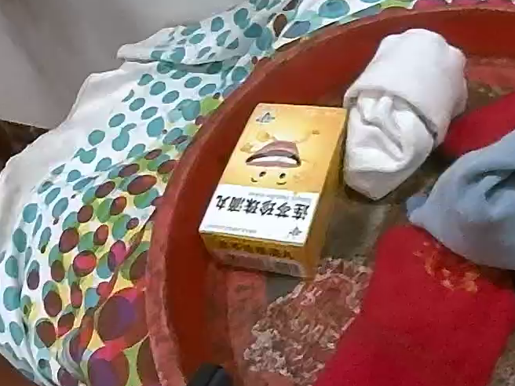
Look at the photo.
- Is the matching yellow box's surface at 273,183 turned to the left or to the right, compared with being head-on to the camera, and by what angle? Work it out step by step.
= Normal (right, down, forward): [-0.24, -0.62, -0.74]
Result: 16 deg to the left.
